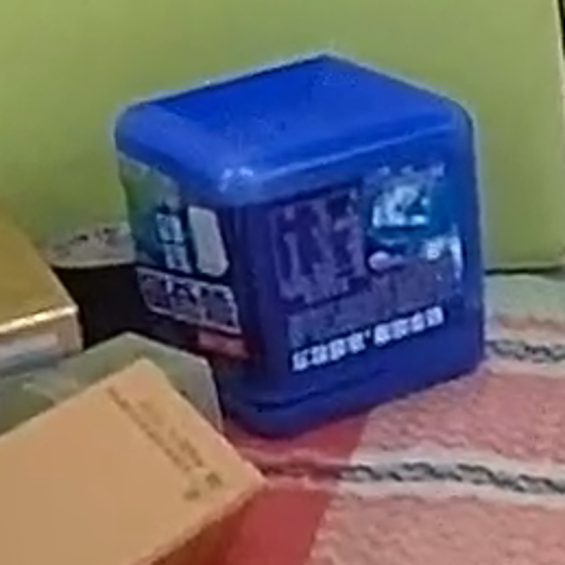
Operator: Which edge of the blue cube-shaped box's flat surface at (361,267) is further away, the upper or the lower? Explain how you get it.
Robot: Normal (right, down, forward): (0.46, 0.27, -0.85)
Result: lower
